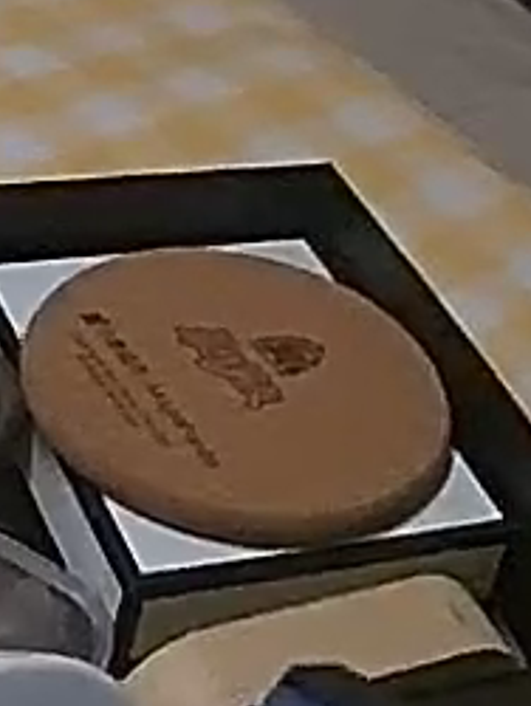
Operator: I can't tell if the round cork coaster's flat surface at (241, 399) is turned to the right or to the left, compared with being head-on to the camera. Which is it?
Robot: to the right
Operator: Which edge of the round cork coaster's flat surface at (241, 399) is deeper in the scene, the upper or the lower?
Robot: the upper edge
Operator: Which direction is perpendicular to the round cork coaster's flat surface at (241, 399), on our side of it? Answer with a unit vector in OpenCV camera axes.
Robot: (0.21, -0.78, -0.59)
